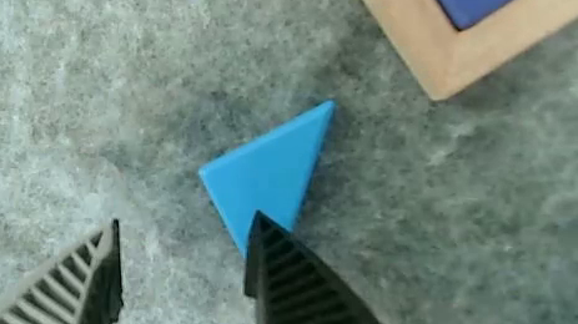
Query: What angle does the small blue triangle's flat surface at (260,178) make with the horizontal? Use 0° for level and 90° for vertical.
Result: 7°
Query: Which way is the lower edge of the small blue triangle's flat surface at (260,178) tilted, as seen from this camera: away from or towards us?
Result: away
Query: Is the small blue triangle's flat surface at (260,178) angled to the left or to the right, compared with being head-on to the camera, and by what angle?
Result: 4° right
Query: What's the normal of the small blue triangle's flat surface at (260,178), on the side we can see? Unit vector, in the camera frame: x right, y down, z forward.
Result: (0.12, 0.16, -0.98)
